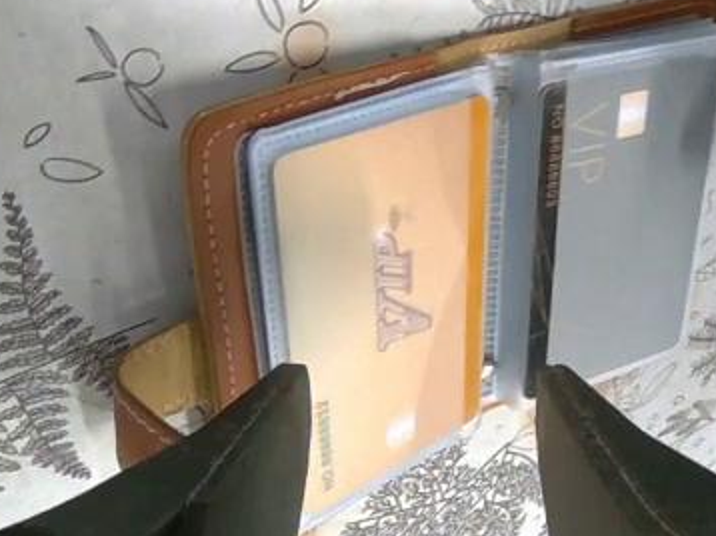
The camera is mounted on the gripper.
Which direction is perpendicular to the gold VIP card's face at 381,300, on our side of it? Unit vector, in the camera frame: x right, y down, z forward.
x=0.59, y=0.36, z=-0.72
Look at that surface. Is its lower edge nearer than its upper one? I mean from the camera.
No
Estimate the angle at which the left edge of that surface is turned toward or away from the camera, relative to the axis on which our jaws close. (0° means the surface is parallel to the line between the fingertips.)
41 deg toward the camera
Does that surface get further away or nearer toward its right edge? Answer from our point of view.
Further away
